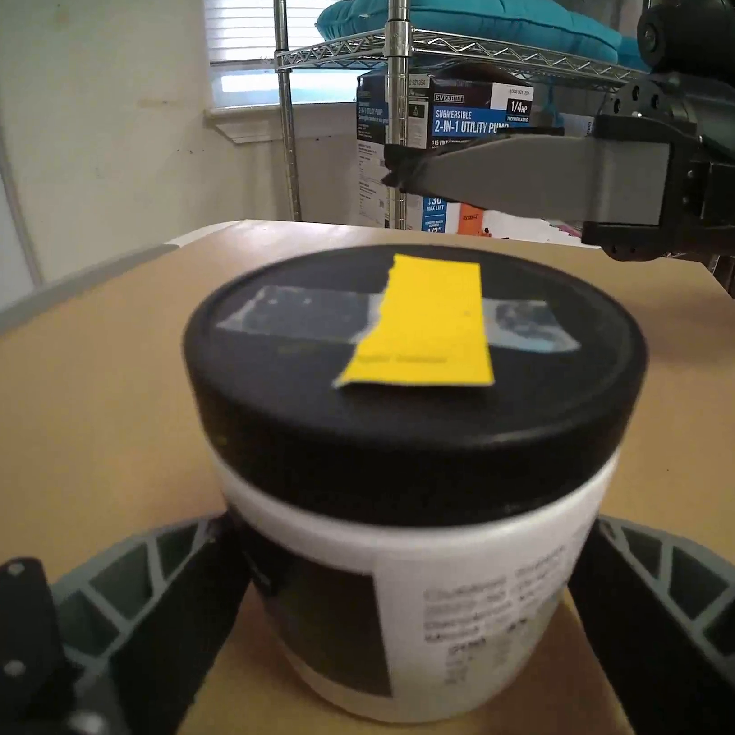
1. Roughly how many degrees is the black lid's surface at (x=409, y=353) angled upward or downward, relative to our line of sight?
up by 57 deg
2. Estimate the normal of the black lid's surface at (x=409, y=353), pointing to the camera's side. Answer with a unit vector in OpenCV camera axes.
(-0.02, -0.82, -0.57)
